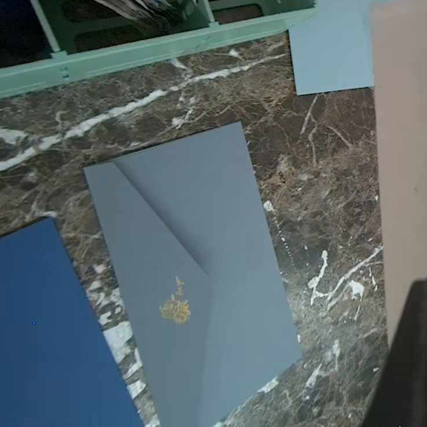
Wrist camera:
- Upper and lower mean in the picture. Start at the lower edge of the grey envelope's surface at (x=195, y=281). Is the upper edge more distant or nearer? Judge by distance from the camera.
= nearer
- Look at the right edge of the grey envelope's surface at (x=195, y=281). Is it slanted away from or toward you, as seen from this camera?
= away from me
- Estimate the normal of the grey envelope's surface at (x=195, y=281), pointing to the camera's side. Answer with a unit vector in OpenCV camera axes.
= (0.24, 0.15, -0.96)
